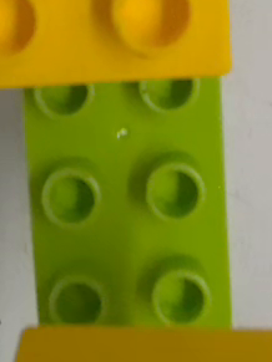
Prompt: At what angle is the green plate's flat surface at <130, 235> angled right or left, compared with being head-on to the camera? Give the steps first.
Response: Normal (right, down, forward): (-0.03, 0.28, -0.96)
Result: 2° left

